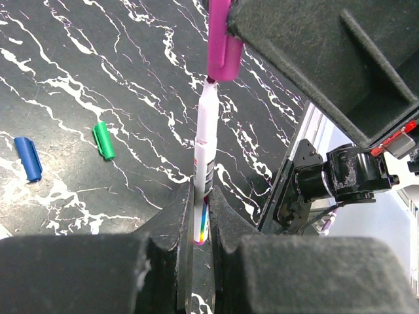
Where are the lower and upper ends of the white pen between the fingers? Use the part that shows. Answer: (198, 244) and (210, 77)
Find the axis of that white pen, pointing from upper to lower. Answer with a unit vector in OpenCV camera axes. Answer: x=-0.07, y=0.75, z=0.66
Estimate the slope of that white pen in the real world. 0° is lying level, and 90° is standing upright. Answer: 48 degrees
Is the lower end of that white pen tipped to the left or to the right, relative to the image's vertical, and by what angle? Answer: left by 4 degrees
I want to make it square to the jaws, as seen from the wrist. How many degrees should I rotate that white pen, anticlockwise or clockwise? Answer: turn it anticlockwise by 3 degrees
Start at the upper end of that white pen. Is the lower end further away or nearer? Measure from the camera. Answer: further away
